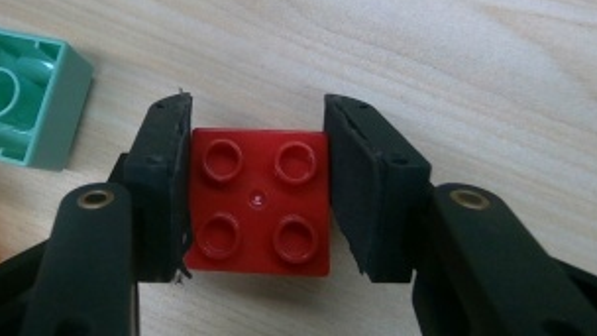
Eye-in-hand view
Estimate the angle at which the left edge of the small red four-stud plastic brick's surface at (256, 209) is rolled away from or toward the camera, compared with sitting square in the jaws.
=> 6° away from the camera.
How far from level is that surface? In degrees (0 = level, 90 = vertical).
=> 1°.
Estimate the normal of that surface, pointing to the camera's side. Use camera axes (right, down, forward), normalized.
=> x=0.08, y=-0.08, z=-0.99
